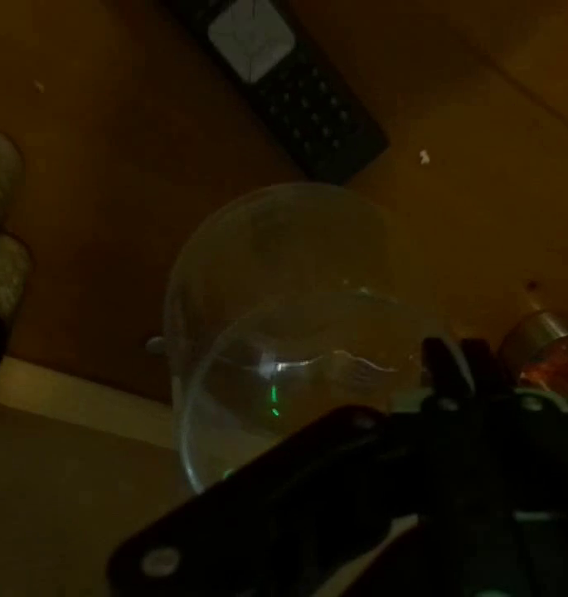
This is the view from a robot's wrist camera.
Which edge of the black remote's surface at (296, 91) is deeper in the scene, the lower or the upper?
The lower edge.

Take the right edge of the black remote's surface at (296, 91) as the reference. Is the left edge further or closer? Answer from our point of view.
Closer.

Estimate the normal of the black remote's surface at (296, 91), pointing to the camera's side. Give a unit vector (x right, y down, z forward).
x=0.15, y=0.55, z=-0.82

